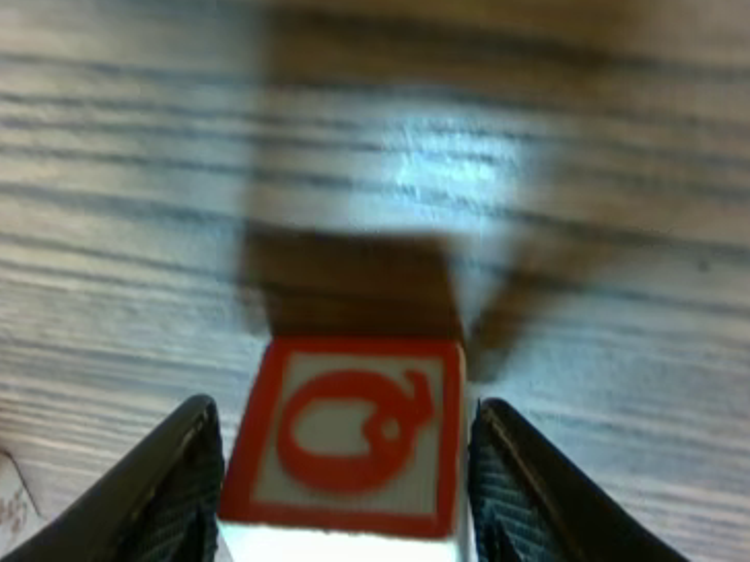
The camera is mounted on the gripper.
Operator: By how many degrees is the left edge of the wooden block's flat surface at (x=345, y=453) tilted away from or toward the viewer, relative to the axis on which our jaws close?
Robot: away by 7 degrees
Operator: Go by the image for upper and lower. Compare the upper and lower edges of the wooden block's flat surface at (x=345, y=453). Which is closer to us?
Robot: lower
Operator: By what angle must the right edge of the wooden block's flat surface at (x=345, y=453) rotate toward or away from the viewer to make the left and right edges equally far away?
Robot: turn it away from the viewer by 8 degrees
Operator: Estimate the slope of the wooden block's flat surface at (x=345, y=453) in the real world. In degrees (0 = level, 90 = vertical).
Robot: 85 degrees
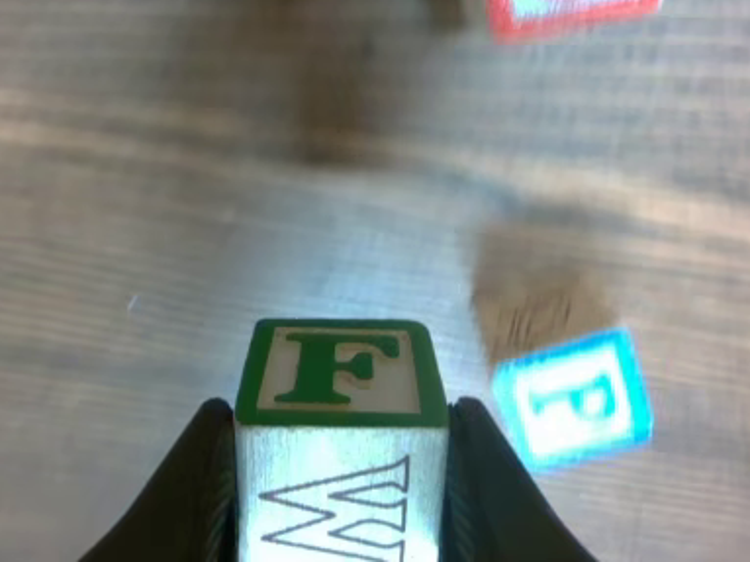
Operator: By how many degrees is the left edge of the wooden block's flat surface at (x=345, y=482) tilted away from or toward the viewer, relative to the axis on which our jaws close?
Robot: away by 1 degree
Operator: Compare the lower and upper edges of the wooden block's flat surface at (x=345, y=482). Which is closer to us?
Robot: upper
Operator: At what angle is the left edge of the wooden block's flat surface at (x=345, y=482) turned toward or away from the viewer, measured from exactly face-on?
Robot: 0 degrees
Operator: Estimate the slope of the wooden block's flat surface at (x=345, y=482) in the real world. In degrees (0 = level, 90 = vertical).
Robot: 11 degrees
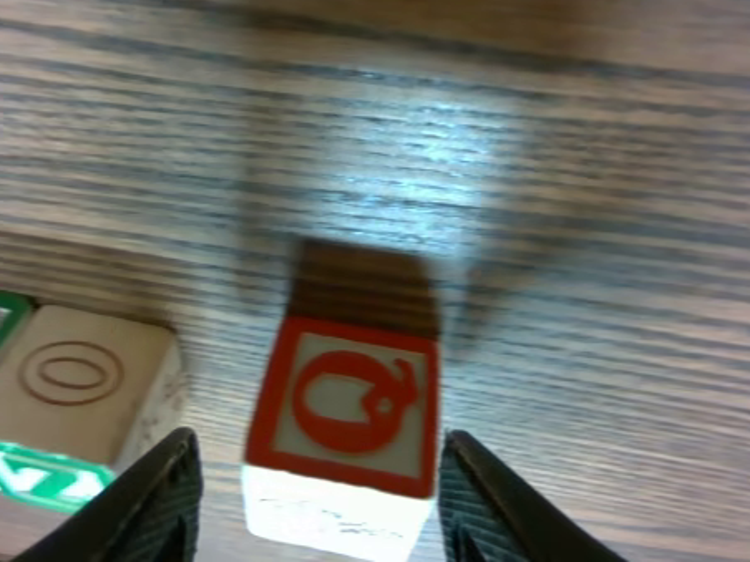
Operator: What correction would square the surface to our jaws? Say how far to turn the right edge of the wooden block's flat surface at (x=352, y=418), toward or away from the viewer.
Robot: turn it toward the viewer by 3 degrees
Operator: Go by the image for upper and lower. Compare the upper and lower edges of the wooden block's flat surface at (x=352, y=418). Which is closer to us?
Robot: lower
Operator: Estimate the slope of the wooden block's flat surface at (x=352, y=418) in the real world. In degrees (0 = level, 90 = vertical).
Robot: 86 degrees
